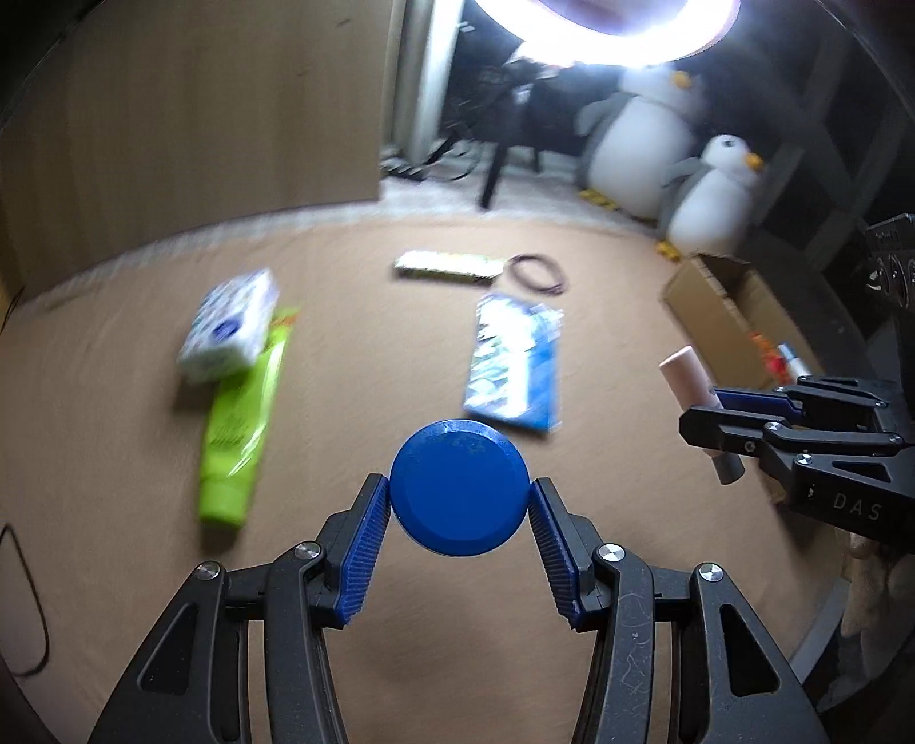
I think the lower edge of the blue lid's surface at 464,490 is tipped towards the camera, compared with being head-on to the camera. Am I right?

yes

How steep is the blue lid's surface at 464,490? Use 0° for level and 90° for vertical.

9°

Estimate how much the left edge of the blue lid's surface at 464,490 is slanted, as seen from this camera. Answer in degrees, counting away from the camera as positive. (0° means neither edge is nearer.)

-6

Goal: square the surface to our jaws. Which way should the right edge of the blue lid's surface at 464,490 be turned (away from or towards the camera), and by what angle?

turn it 4° towards the camera

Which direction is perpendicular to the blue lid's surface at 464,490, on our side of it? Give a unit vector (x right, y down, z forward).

x=0.08, y=-0.46, z=-0.89

